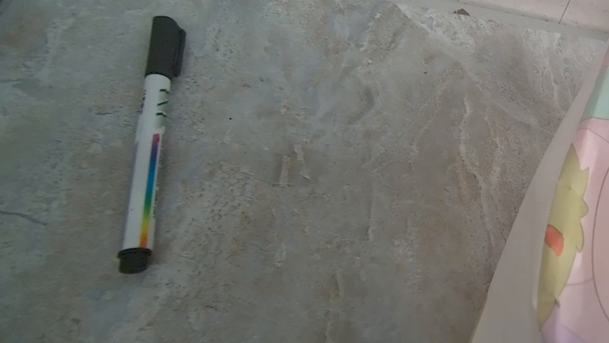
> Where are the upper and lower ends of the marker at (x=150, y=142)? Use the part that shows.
(x=167, y=17) and (x=132, y=273)
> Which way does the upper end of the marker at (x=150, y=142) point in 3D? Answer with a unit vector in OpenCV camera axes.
(-0.06, -0.86, 0.50)
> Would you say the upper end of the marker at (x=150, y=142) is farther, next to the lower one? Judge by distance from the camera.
Yes.
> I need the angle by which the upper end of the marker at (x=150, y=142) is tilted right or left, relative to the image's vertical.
Right by 8 degrees.
